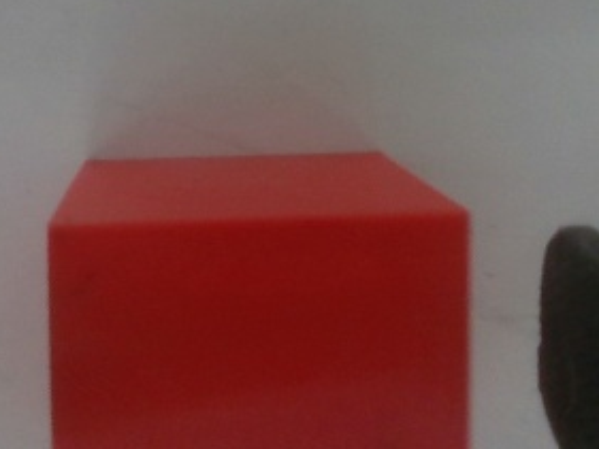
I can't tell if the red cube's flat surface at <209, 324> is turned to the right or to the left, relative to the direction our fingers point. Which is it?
to the right
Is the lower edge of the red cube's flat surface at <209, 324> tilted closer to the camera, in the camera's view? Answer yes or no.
no
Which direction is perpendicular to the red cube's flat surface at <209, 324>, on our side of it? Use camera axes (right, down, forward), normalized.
(0.19, 0.15, -0.97)
